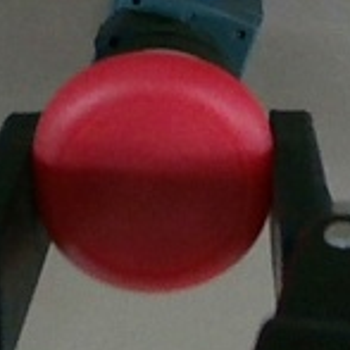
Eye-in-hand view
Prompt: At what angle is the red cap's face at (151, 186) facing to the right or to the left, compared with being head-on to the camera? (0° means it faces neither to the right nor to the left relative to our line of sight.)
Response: To the left by 3°

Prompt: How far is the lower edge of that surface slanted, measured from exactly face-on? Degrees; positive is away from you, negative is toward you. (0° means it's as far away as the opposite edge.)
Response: 28

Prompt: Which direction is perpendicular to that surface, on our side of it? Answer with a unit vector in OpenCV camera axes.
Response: (-0.02, 0.46, -0.89)

